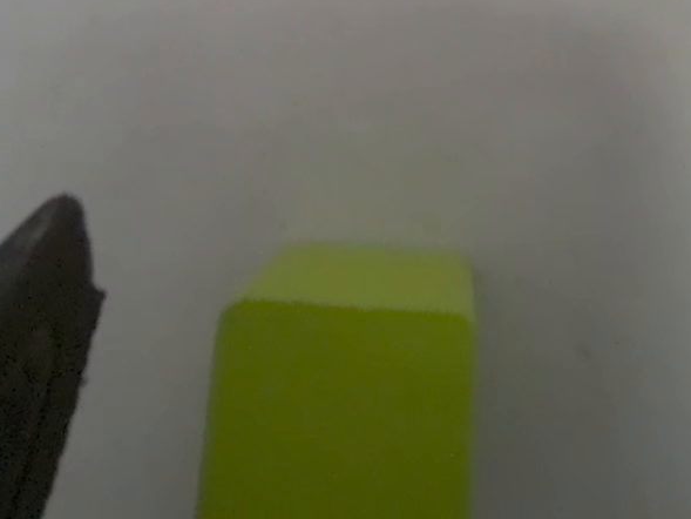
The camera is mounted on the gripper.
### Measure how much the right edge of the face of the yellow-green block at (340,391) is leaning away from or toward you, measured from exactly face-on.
Toward by 7 degrees.

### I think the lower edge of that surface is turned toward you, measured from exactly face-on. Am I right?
No.

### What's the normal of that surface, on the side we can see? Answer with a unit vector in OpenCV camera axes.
[-0.12, 0.19, -0.97]

